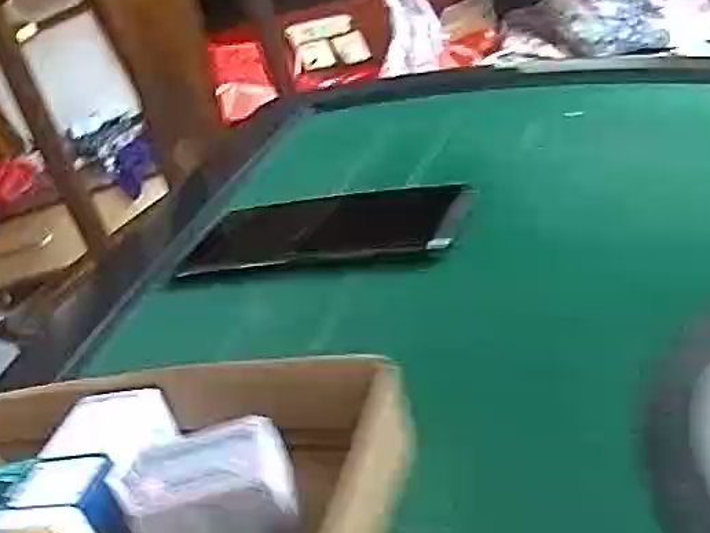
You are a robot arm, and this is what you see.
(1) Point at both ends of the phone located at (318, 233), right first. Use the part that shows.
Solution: (471, 217) and (167, 259)
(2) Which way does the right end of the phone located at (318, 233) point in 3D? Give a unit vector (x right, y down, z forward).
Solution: x=0.91, y=-0.12, z=-0.39
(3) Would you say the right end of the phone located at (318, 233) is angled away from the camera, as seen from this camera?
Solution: nope
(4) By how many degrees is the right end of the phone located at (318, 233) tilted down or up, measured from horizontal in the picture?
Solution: 8 degrees up
